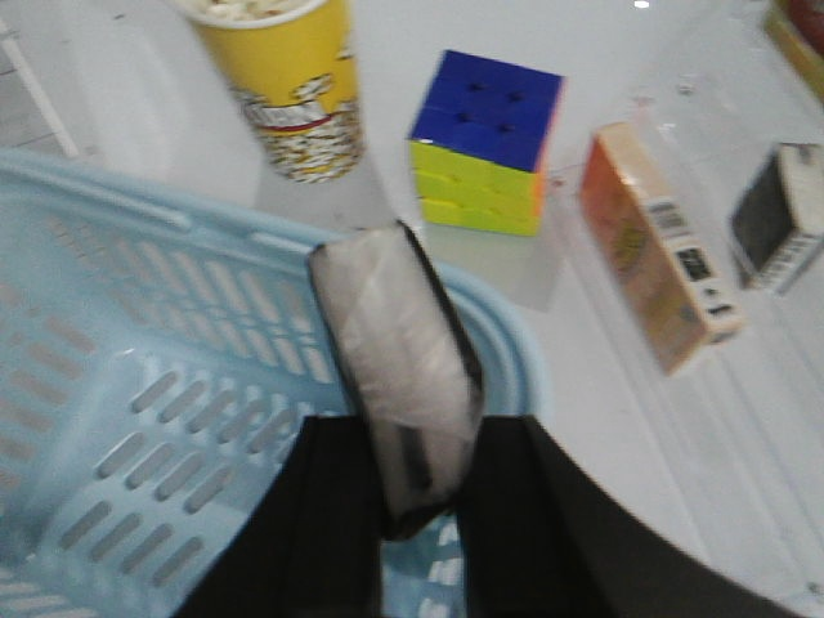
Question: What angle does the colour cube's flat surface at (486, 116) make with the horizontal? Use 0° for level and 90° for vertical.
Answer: 1°

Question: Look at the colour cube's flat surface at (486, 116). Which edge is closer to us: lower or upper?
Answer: Lower

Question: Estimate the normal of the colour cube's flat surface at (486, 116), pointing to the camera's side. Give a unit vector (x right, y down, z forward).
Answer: (-0.02, -0.41, -0.91)

